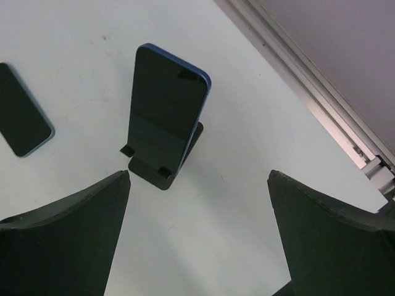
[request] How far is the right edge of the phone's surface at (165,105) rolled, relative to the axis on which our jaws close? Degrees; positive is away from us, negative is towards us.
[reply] -24
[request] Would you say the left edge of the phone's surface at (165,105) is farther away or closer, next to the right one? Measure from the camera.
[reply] Farther away.
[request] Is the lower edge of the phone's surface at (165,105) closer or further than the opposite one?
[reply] Further.
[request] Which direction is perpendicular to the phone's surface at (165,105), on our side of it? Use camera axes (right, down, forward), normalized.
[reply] (-0.41, 0.62, -0.67)
